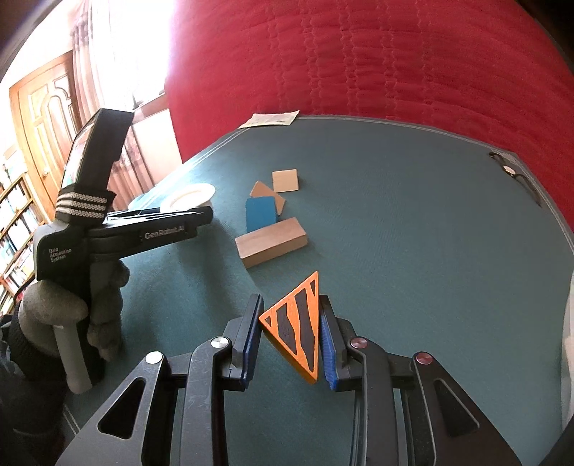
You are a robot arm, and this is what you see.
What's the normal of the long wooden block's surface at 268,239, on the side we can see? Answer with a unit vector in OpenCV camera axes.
[-0.13, -0.72, -0.68]
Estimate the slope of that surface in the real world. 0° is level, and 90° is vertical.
1°
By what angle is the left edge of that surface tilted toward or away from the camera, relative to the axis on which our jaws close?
Away from the camera by 8°
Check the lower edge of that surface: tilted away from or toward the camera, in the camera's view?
Toward the camera
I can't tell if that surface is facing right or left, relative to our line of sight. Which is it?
Left
